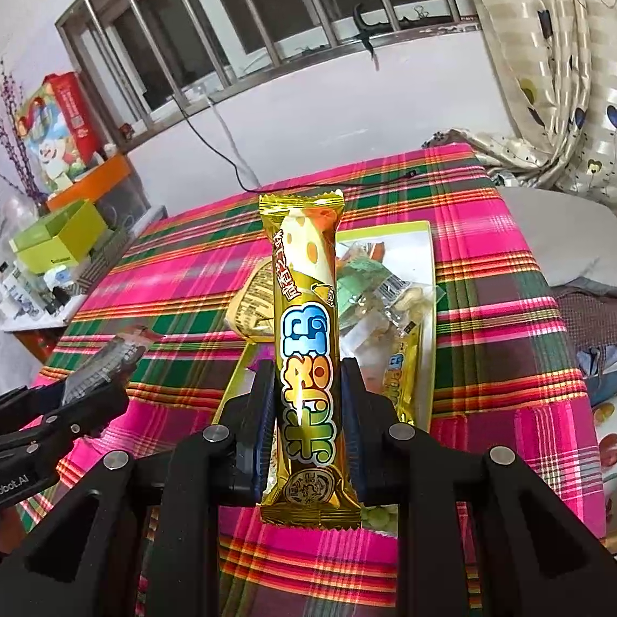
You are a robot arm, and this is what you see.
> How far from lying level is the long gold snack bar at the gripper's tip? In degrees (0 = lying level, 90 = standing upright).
30 degrees.
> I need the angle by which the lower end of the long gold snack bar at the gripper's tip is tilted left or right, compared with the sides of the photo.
Right by 2 degrees.
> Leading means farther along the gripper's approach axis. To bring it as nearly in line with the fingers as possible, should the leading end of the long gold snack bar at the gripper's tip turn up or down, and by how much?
Turn it down by 56 degrees.
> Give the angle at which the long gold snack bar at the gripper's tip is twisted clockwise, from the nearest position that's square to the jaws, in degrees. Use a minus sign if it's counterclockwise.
-3
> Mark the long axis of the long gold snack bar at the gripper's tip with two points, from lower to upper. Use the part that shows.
column 313, row 530 and column 299, row 193
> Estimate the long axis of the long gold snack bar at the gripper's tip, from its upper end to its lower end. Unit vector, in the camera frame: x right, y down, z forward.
x=0.04, y=0.97, z=-0.25
